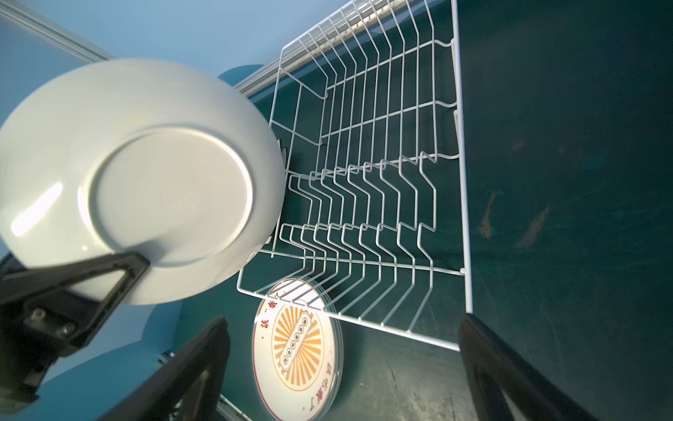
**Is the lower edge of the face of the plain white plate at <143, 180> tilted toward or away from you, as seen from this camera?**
away from me

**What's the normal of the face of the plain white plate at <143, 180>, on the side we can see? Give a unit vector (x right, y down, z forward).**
[0.47, 0.24, -0.85]

